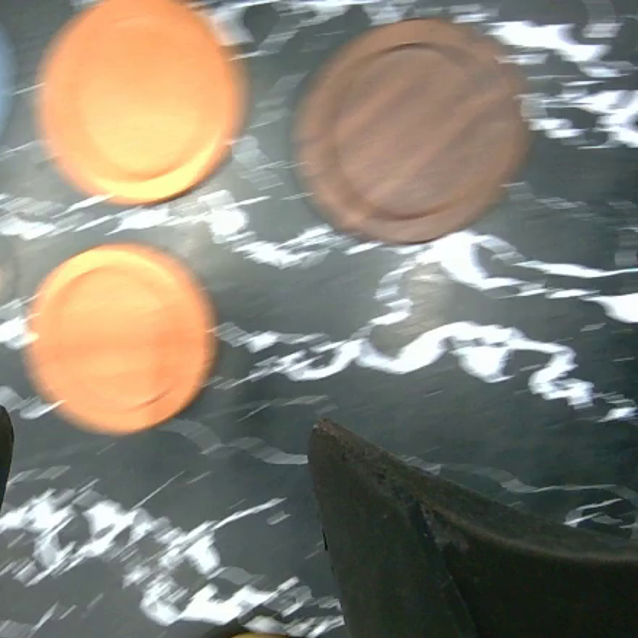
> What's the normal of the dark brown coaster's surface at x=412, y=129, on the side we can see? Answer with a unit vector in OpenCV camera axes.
[0.08, 0.11, -0.99]
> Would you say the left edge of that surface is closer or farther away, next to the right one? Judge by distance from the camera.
Closer
